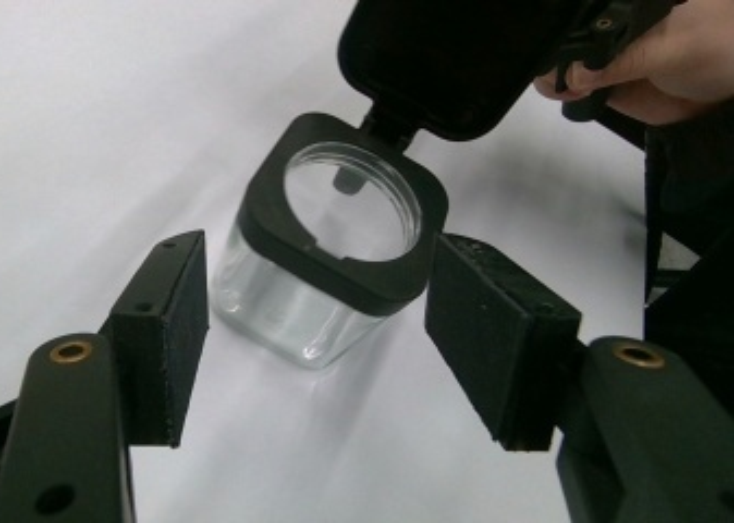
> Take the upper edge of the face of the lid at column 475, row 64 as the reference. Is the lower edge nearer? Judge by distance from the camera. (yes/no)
No
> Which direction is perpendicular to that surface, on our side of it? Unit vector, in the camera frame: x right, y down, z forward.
(-0.20, 0.59, -0.78)
